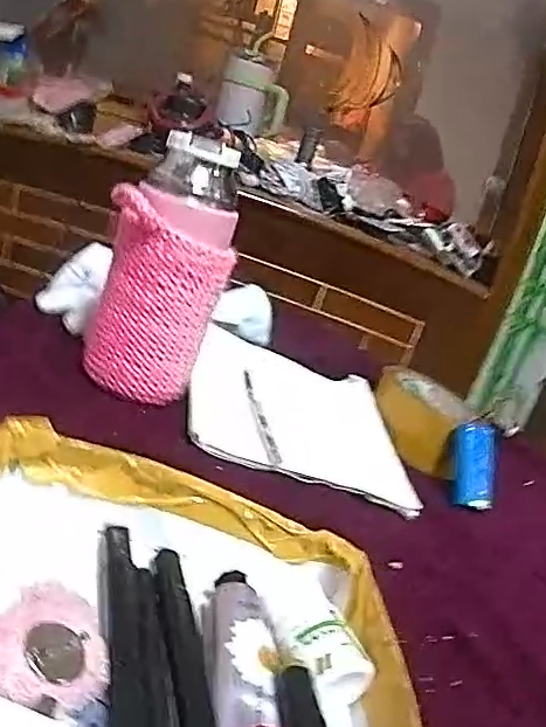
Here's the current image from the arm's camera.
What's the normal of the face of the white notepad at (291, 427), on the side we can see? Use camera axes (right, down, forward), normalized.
x=0.40, y=-0.84, z=-0.36
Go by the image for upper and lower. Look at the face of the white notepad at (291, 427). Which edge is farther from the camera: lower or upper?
the upper edge
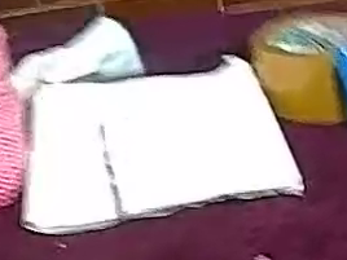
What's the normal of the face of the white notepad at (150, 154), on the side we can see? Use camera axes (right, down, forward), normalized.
x=-0.12, y=-0.87, z=-0.48
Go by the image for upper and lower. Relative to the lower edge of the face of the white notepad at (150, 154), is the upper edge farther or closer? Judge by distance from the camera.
farther
